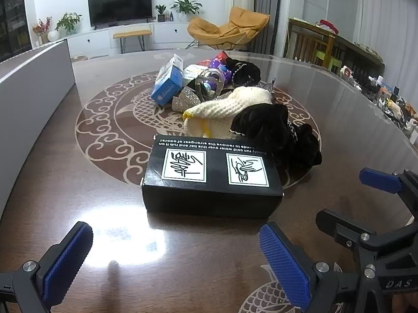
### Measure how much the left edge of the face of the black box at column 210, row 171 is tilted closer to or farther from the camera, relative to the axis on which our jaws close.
0 degrees

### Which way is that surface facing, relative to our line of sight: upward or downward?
Up

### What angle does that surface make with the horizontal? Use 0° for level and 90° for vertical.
4 degrees

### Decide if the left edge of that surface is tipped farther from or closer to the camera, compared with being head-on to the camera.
Closer

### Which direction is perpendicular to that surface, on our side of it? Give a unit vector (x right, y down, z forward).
(0.14, -0.68, -0.72)

